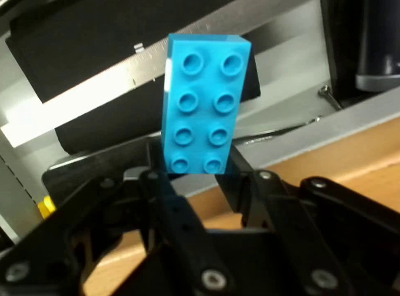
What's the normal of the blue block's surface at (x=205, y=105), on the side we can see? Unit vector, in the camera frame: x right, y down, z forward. [0.16, 0.46, -0.87]
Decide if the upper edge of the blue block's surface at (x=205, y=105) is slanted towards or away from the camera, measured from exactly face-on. towards
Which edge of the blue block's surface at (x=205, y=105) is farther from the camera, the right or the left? the right edge
